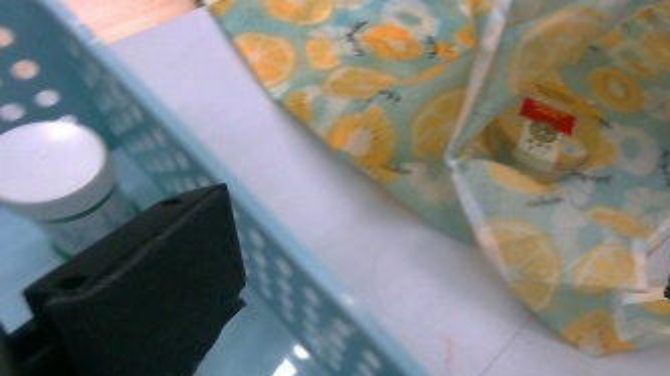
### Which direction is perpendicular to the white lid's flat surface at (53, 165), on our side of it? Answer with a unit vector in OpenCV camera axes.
[0.03, -0.57, -0.82]

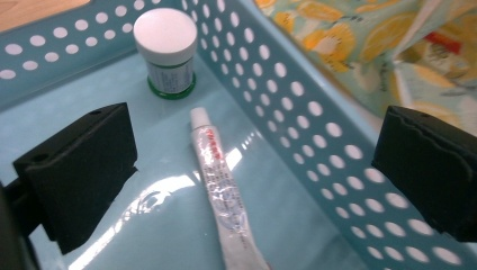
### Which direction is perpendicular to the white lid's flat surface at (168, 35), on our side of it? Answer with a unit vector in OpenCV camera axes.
[0.14, -0.39, -0.91]

